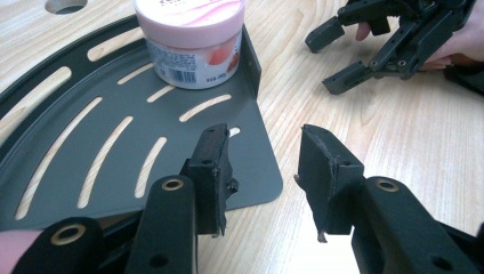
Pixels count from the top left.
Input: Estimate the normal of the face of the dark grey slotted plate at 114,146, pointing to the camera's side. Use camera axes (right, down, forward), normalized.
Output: (0.06, -0.53, -0.85)
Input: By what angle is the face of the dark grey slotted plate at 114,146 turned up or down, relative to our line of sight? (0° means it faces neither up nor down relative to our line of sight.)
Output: Up by 32°.
